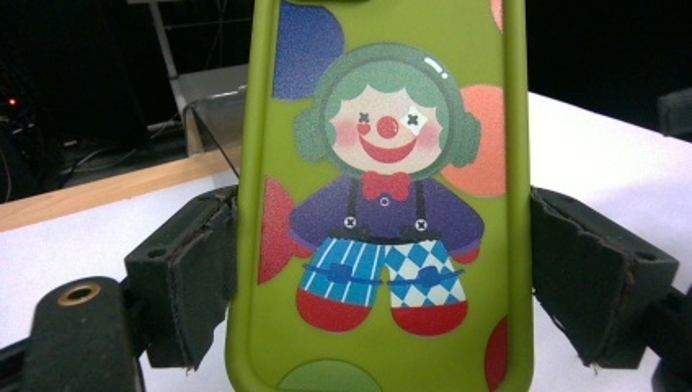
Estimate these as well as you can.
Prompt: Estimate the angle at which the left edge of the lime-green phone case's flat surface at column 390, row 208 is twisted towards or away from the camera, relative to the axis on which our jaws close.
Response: 0°

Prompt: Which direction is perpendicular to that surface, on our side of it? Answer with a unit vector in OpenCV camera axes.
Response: x=-0.01, y=-0.13, z=-0.99

